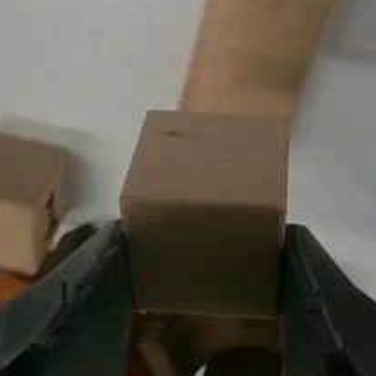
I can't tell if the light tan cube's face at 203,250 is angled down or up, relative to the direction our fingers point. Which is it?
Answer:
Up
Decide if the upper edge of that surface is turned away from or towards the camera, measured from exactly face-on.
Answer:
Towards
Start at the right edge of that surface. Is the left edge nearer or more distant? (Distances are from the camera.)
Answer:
More distant
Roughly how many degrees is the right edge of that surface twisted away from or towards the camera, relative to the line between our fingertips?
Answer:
Towards by 6 degrees
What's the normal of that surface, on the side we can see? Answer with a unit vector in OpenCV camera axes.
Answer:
(-0.16, 0.62, -0.76)
